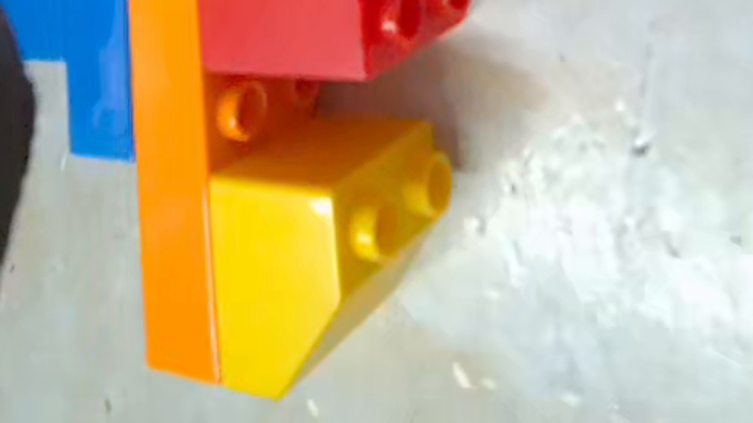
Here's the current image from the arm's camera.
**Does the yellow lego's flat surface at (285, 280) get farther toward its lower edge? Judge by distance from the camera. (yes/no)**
Yes

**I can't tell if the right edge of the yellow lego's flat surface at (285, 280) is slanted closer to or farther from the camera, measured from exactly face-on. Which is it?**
Closer to the camera

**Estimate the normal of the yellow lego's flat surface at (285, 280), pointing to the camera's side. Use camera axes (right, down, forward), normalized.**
(-0.57, 0.36, -0.74)

